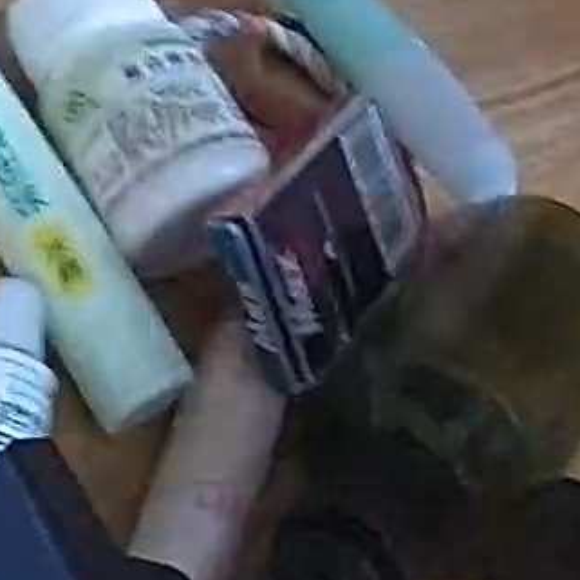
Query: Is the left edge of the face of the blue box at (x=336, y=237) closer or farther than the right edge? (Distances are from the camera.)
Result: closer
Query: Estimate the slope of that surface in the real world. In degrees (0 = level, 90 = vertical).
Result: 29°
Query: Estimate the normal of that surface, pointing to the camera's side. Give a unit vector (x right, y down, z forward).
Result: [0.80, -0.13, -0.58]
